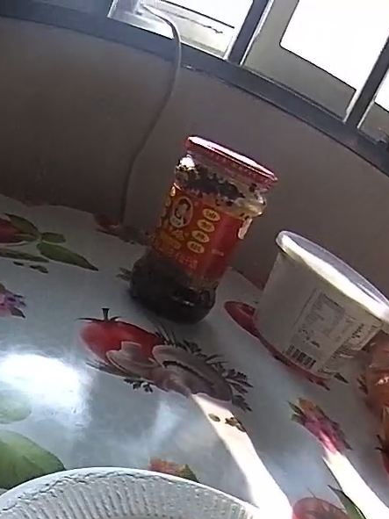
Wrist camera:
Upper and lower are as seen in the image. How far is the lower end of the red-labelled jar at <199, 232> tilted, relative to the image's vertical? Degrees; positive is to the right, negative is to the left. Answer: -26
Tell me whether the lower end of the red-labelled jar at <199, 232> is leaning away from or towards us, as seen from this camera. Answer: Away from us.
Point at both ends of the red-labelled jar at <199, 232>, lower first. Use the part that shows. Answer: <158, 315> and <238, 152>
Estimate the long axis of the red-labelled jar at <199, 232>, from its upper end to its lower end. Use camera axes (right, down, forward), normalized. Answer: x=-0.44, y=0.86, z=0.27
